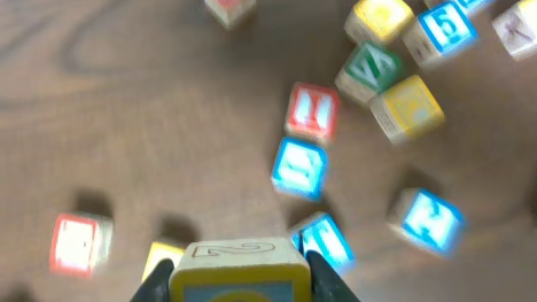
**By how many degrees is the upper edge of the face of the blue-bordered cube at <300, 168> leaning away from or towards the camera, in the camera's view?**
away by 5°

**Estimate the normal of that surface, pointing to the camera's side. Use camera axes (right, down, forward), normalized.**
[0.04, -0.13, -0.99]

